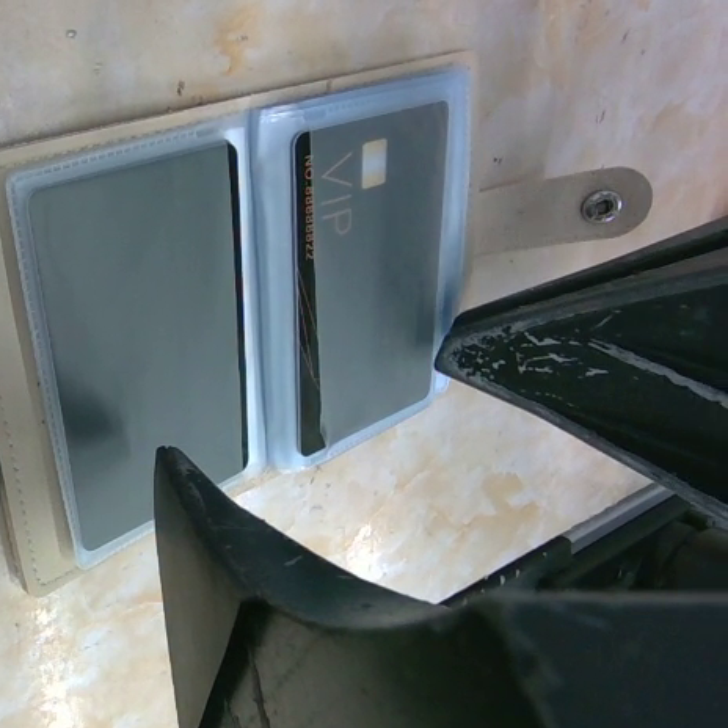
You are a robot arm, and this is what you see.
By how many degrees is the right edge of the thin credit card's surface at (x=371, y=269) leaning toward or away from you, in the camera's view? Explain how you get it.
Normal (right, down, forward): [0.77, 0.26, -0.59]
Result: 52° away
